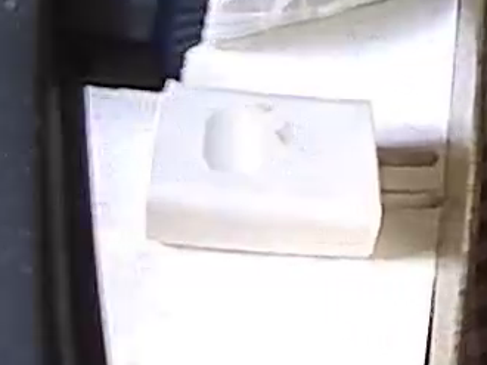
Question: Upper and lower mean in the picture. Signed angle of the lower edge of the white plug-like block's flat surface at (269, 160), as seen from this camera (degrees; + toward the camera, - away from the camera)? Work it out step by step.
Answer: Normal (right, down, forward): (0.06, -0.53, -0.85)
Result: 34

